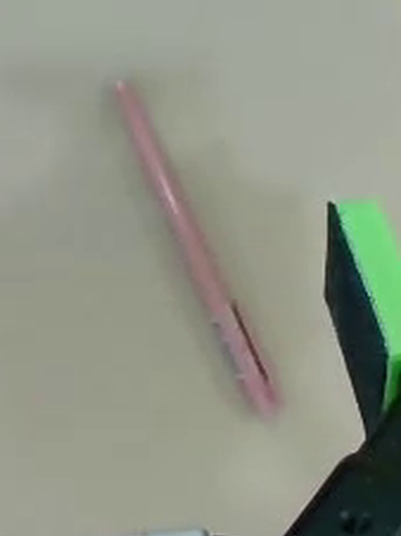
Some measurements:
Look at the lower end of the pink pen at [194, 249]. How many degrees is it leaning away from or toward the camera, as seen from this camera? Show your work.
Ends: lower [270, 415]; upper [118, 82]
Axis, upper to lower (right, down, forward): [0.41, 0.90, 0.12]
Result: 6° away from the camera
